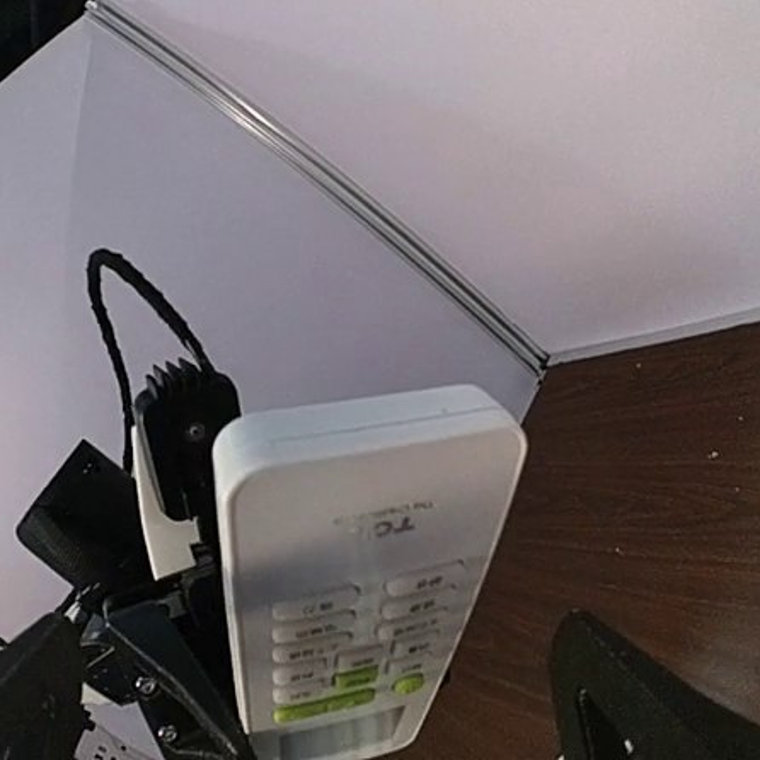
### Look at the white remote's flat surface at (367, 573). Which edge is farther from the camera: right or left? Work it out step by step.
Normal (right, down, forward): (0.31, 0.49, -0.81)
Result: The right edge.

